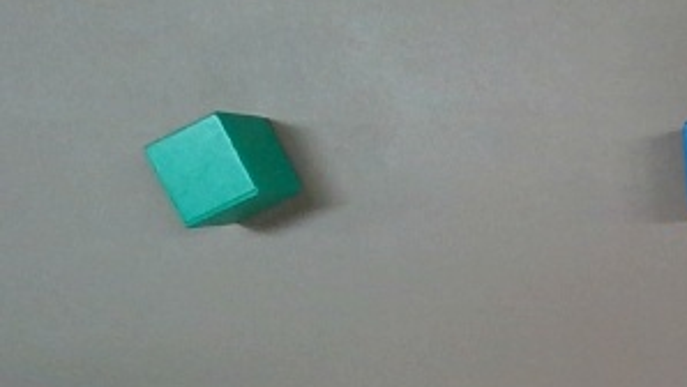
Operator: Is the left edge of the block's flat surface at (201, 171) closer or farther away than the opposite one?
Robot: Farther away.
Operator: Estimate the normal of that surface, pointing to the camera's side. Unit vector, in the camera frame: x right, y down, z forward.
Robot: x=-0.44, y=0.04, z=-0.90
